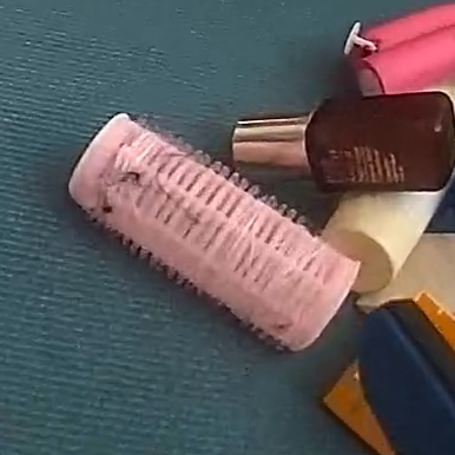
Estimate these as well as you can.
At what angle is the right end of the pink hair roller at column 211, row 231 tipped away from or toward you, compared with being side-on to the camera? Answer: 3° toward me.
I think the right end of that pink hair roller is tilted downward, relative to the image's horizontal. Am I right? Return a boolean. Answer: True
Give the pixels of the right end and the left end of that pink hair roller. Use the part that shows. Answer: column 333, row 317 and column 89, row 144
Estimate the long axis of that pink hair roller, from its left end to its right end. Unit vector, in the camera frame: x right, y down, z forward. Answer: (0.82, 0.58, -0.04)
